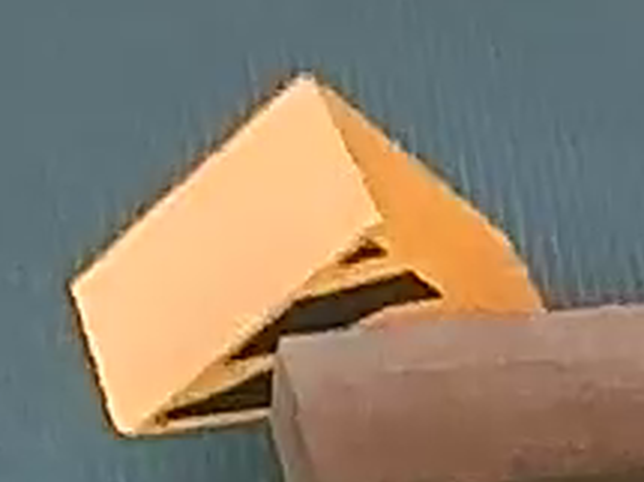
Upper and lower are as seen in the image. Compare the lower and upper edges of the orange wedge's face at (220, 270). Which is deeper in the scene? the upper edge
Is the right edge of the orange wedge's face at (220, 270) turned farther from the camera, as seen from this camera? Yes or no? no
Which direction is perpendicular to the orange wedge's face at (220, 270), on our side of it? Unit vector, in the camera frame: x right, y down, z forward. [-0.61, -0.45, -0.65]
